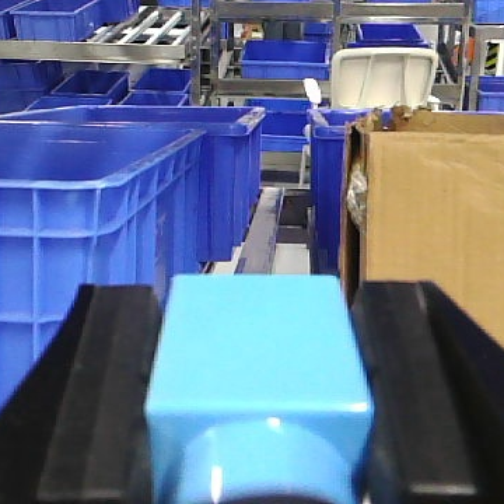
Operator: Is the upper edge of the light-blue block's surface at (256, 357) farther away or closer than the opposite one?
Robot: farther away
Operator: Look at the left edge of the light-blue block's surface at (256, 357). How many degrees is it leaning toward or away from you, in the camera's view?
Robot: 2 deg toward
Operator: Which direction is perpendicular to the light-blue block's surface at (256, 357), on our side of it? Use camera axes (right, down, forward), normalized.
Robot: x=0.02, y=-0.88, z=-0.47
